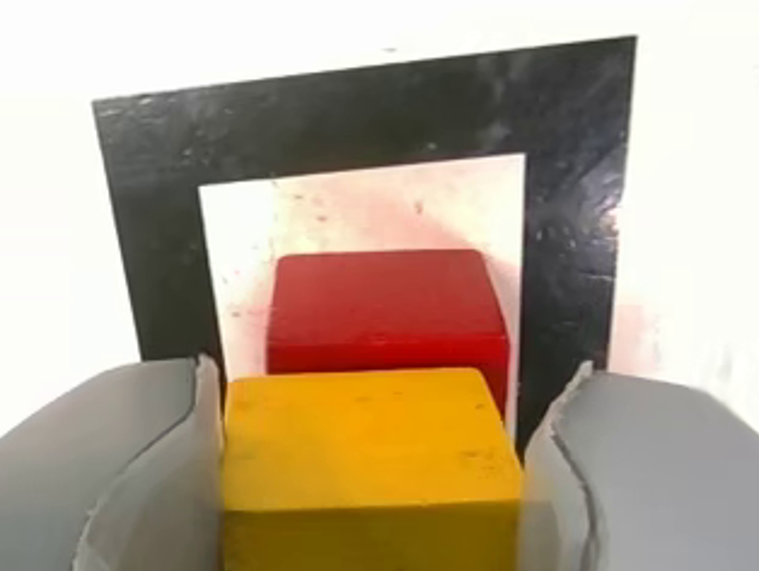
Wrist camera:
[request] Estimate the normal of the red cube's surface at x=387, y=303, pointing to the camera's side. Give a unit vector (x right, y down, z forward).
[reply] (0.00, -0.91, -0.42)
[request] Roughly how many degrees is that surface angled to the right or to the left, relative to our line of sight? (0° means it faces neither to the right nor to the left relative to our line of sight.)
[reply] 0°.
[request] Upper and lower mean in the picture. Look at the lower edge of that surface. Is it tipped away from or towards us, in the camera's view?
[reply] Towards us.
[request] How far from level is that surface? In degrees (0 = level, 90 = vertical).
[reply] 88°.
